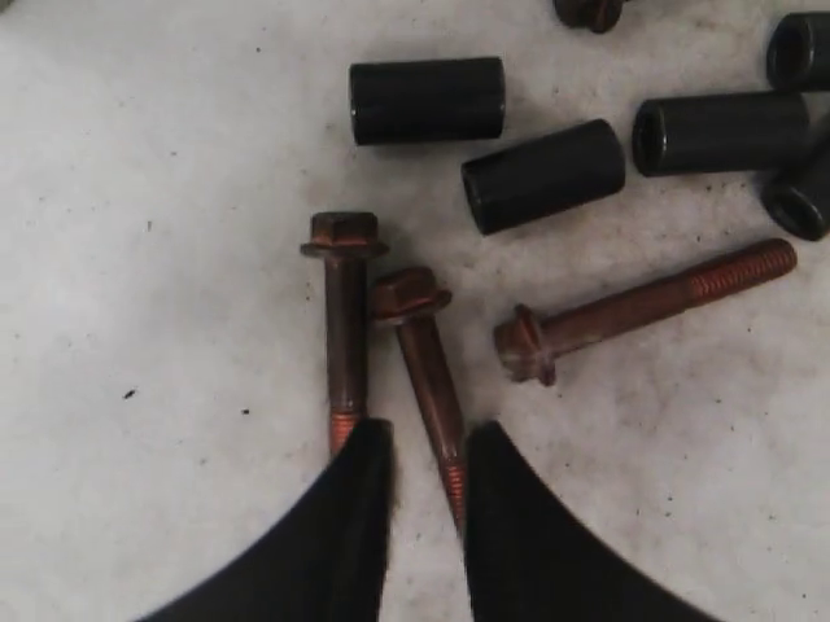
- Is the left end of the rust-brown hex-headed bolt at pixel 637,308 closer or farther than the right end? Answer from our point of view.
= closer
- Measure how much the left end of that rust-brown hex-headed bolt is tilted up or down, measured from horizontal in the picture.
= down by 20°
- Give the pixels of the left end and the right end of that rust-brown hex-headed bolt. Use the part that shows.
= 500,359 and 794,251
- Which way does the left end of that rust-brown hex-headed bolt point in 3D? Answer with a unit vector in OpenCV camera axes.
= (-0.94, 0.34, -0.09)
